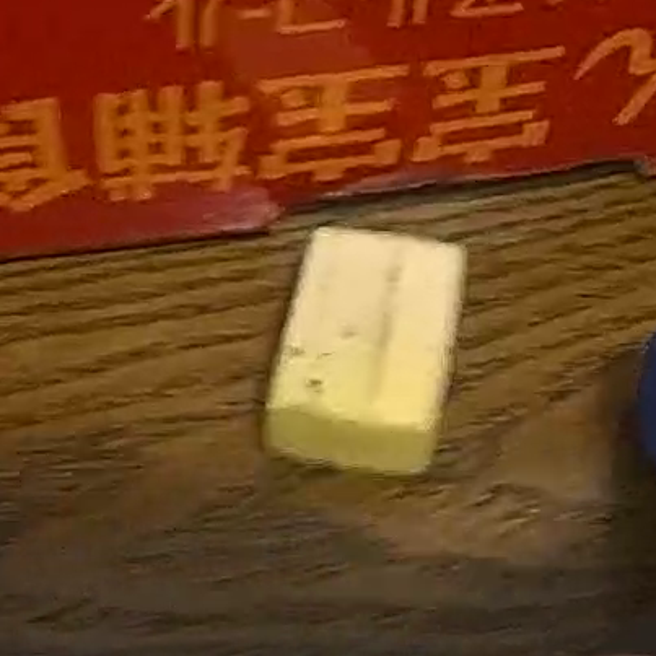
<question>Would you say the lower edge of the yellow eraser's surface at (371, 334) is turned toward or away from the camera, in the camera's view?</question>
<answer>Toward the camera.</answer>
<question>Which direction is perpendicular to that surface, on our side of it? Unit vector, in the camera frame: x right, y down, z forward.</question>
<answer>[0.03, -0.58, -0.81]</answer>
